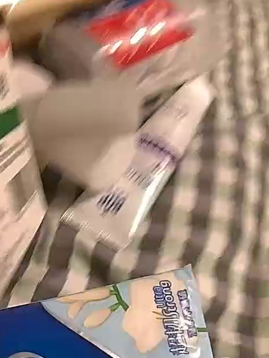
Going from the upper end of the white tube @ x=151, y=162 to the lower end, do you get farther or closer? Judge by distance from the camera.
Closer.
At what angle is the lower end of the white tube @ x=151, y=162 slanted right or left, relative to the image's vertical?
34° left.
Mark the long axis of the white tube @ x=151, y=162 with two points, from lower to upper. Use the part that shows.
x=96, y=245 and x=207, y=80
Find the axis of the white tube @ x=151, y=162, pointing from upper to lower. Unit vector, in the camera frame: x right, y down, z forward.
(-0.49, 0.73, -0.48)
